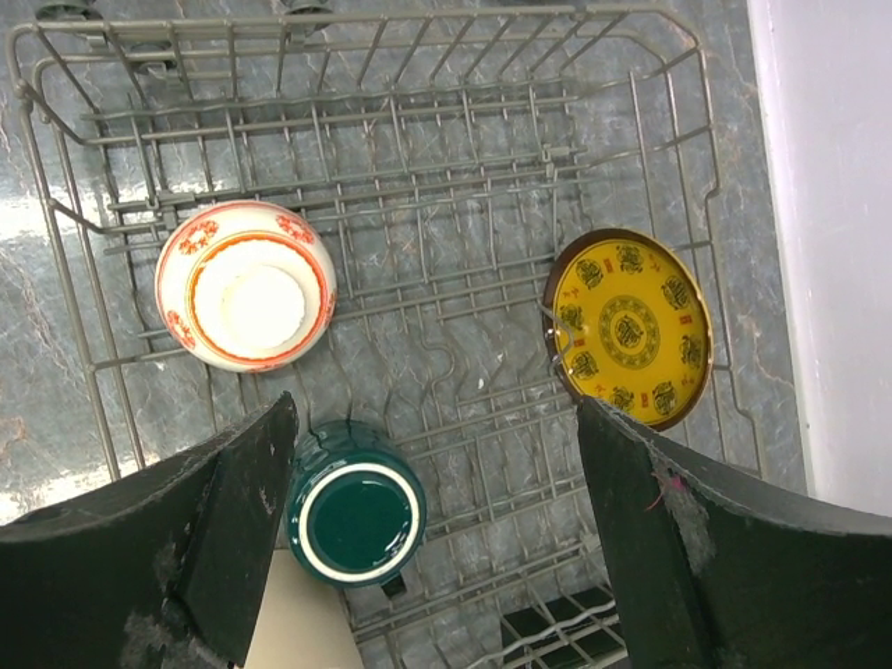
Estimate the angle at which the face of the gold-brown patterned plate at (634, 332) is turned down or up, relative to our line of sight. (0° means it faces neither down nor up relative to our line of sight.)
15° down

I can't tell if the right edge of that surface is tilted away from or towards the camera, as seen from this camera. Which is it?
Towards the camera

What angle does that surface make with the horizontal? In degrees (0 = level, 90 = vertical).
79°

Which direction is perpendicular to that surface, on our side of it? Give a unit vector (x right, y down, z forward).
[-0.84, 0.20, -0.51]

